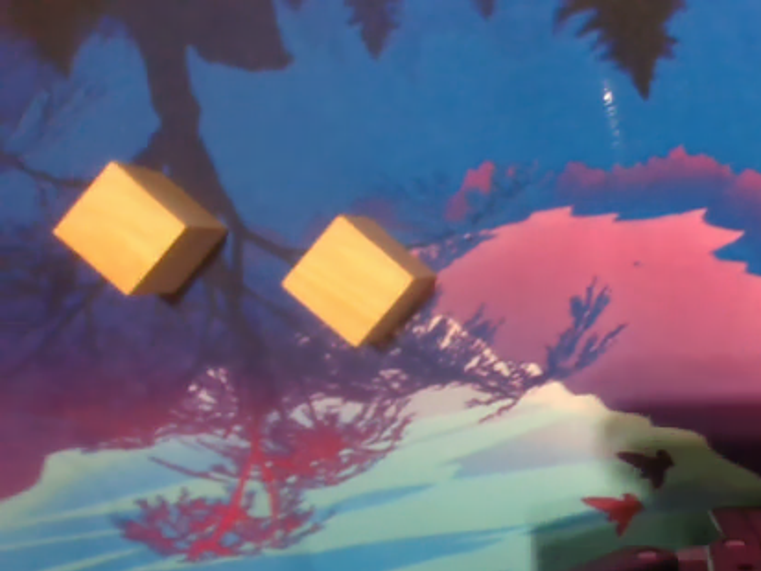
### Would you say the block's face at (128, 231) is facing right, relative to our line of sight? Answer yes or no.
no

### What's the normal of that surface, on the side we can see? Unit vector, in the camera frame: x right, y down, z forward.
[-0.26, 0.05, -0.96]

